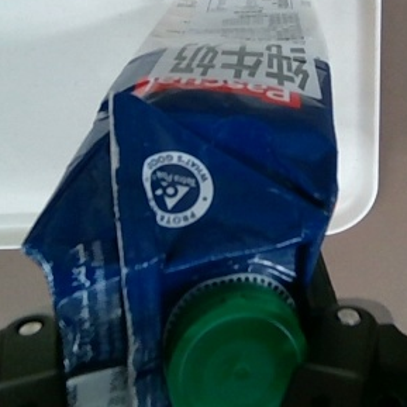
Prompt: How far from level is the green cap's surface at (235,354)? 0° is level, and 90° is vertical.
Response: 15°.

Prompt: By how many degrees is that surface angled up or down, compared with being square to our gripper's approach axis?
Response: 2° down.

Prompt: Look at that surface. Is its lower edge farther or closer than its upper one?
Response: Farther.

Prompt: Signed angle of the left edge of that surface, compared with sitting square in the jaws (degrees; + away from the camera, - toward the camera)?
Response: -5

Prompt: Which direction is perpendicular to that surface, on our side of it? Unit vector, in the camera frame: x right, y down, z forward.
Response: x=0.02, y=0.38, z=-0.93

